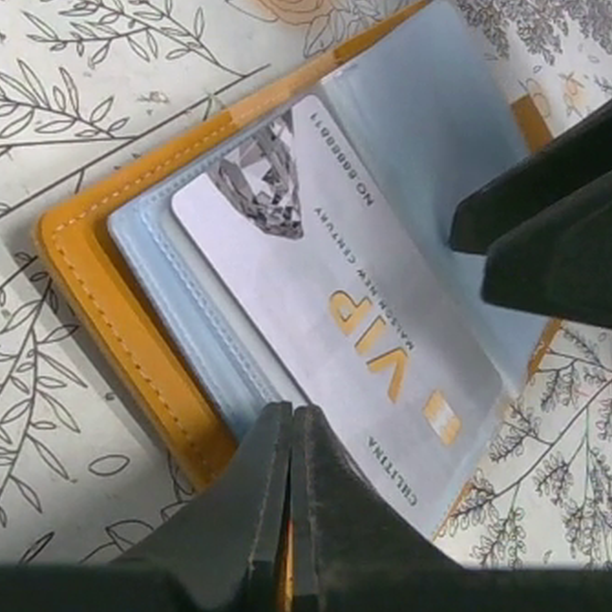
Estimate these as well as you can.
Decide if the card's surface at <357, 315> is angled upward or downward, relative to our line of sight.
up
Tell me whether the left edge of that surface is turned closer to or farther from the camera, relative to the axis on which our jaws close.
closer
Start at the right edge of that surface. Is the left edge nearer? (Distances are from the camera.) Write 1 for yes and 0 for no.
1
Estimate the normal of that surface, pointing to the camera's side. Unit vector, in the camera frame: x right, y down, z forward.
[0.65, -0.26, -0.71]
